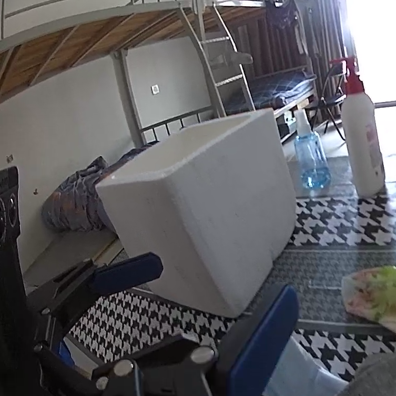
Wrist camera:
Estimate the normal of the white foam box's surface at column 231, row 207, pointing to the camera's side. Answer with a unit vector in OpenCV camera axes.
(0.66, 0.00, -0.75)
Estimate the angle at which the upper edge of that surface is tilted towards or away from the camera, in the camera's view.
1° towards
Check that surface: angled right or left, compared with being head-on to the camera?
Right
